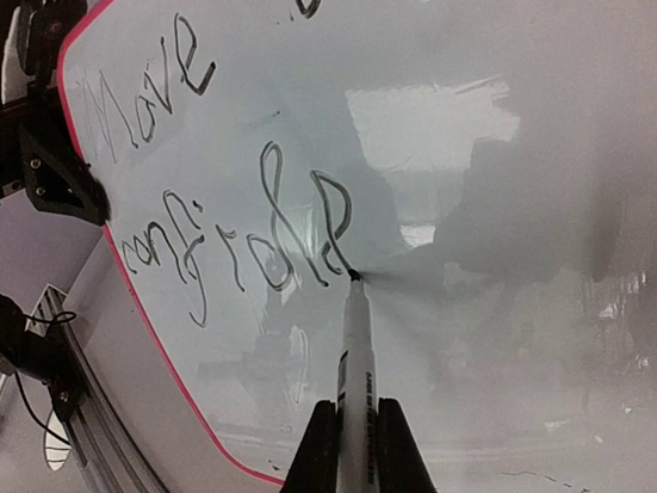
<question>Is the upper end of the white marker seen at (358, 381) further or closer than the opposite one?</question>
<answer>Further</answer>
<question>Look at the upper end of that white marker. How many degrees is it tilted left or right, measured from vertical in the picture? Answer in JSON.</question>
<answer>{"direction": "none", "degrees": 0}</answer>
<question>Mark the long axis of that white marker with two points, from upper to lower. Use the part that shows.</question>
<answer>(358, 270) and (357, 492)</answer>
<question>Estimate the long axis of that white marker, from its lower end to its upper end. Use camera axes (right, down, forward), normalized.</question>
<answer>[0.06, -0.51, 0.86]</answer>
